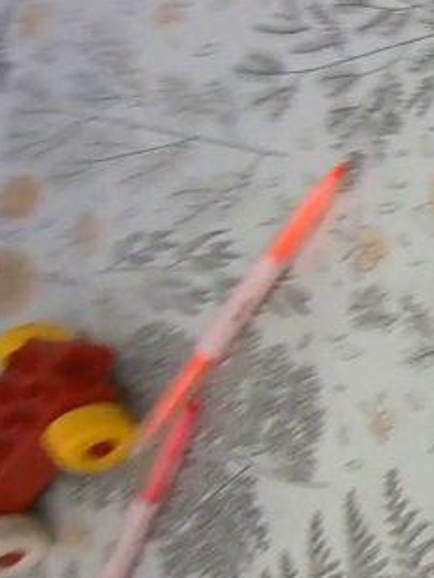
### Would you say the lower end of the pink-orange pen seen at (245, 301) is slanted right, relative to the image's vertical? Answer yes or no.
no

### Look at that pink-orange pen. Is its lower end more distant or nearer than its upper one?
more distant

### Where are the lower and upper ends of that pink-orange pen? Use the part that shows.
(137, 447) and (347, 164)

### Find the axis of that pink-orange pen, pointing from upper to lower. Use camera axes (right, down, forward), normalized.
x=-0.52, y=0.80, z=0.31

